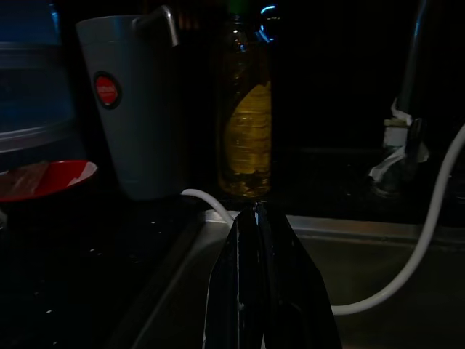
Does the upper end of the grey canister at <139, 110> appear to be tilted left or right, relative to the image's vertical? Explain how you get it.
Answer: Ends: upper <117, 8>; lower <159, 197>
Result: left
